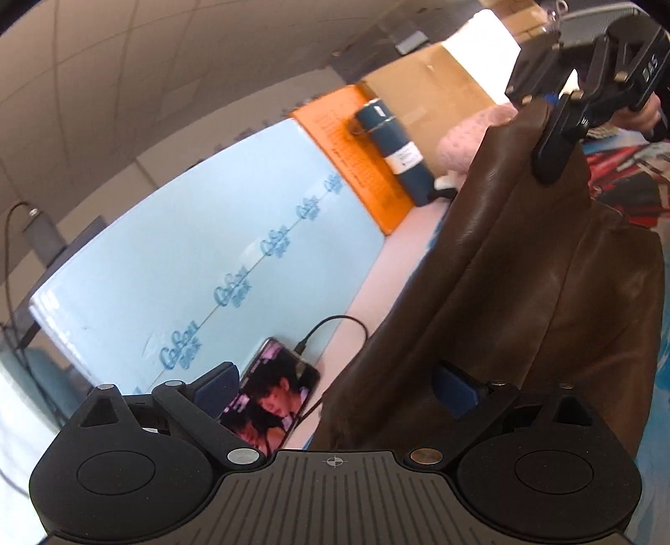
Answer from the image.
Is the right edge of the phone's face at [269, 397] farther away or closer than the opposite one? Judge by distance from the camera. Farther away.
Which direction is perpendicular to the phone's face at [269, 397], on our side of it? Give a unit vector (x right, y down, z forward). x=0.49, y=-0.45, z=-0.74
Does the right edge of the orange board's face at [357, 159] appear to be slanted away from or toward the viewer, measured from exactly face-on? Away.
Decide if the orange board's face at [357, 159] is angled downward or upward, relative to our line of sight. Up.
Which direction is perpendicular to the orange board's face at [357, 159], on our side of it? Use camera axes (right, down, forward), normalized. x=0.54, y=-0.14, z=-0.83
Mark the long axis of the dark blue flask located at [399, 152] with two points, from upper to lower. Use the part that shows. [364, 104] and [430, 202]
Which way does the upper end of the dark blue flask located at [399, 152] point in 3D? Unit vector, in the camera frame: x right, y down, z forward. x=-0.58, y=-0.76, z=-0.28
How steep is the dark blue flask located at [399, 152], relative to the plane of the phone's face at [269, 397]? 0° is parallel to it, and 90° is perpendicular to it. 16°.
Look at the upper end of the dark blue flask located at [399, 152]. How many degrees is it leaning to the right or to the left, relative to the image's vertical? Left by 34°.
